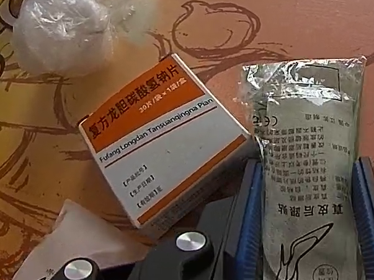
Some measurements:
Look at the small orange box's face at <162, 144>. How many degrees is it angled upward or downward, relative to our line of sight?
23 degrees upward
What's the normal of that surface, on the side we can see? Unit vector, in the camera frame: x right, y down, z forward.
[-0.30, -0.38, -0.87]
